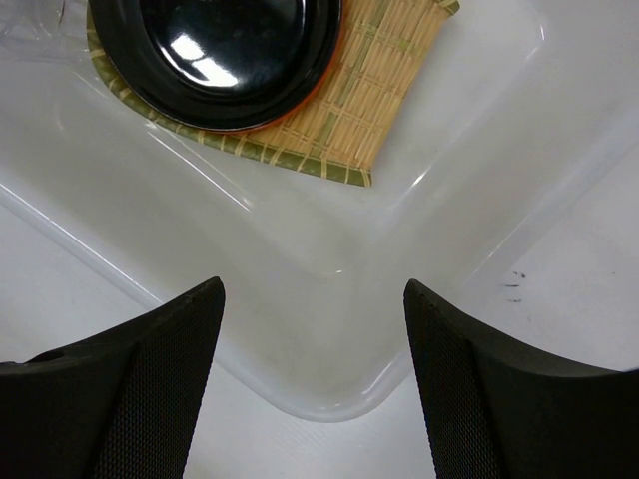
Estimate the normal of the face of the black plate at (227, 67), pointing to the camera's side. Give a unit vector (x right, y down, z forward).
(-0.03, 0.20, -0.98)

